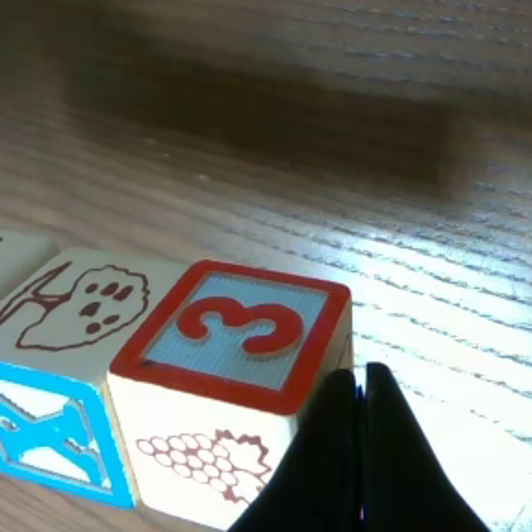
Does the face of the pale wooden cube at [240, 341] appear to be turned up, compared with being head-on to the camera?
Yep
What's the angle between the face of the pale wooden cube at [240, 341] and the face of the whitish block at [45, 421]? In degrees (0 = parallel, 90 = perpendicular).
86 degrees
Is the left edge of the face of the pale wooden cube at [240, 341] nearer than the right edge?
Nope
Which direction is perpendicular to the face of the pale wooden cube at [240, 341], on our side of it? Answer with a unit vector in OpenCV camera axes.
[-0.10, -0.78, -0.61]
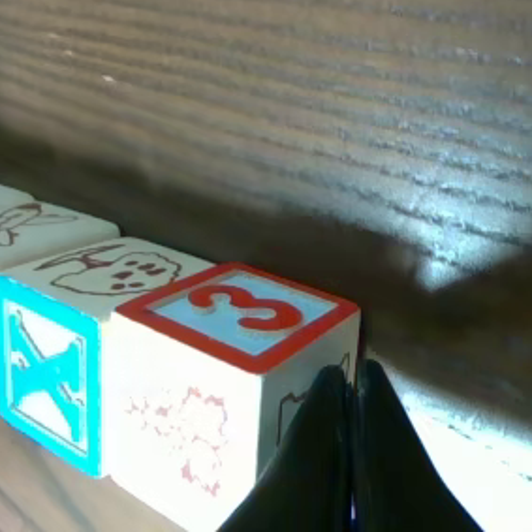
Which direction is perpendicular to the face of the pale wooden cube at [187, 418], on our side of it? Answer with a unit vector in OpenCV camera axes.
[-0.57, 0.24, -0.78]
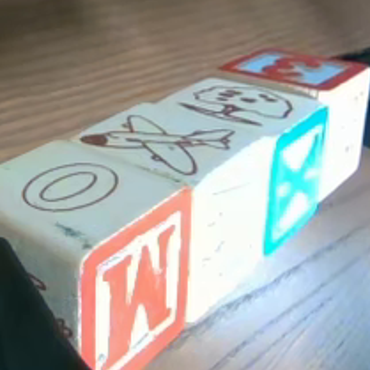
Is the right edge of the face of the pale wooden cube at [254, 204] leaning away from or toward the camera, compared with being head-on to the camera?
Away
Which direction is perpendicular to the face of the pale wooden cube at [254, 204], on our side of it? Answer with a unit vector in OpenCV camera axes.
[0.84, 0.28, -0.47]
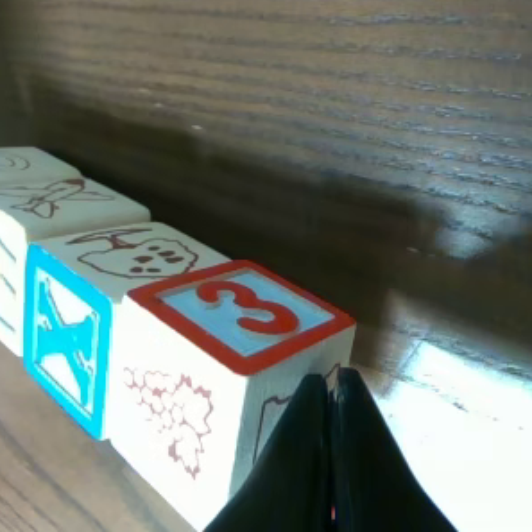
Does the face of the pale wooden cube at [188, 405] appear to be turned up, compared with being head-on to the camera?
Nope
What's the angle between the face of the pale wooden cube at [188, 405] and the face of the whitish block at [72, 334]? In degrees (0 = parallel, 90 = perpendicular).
1 degree
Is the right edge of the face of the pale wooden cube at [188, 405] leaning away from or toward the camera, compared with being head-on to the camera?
Toward
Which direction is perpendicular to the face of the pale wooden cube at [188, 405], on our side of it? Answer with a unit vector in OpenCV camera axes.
[-0.65, 0.20, -0.74]
